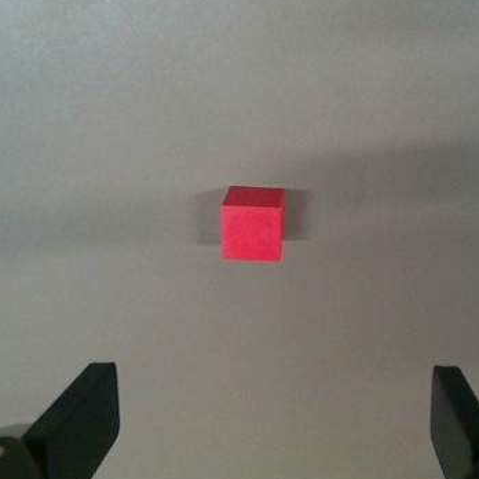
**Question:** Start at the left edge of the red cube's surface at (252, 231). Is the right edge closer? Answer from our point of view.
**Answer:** yep

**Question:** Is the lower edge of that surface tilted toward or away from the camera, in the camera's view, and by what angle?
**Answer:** 23° away

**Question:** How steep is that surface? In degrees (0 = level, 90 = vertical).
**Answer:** 4°

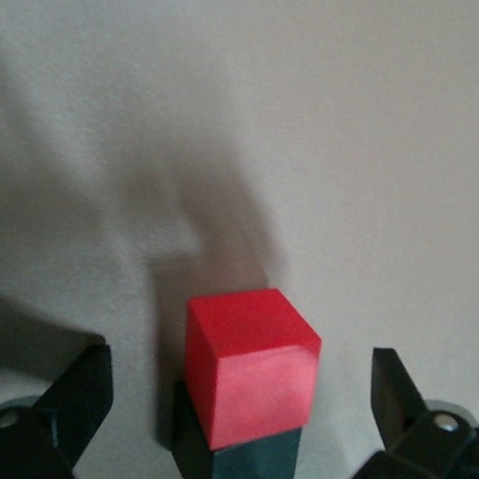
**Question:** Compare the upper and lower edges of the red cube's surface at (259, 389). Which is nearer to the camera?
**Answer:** upper

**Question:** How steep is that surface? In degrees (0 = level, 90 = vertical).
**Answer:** 5°

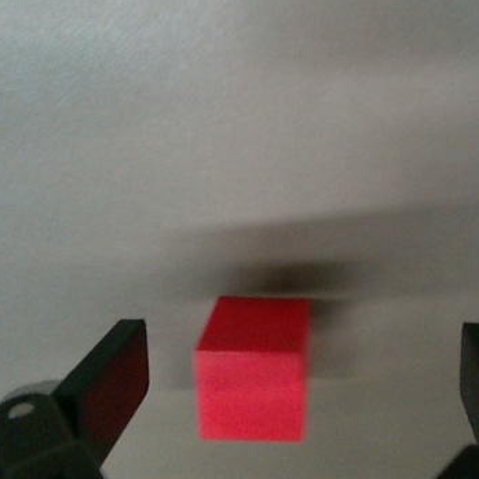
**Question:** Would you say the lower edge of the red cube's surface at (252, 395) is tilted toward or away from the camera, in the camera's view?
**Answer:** away

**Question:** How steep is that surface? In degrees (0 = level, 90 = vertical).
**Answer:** 2°

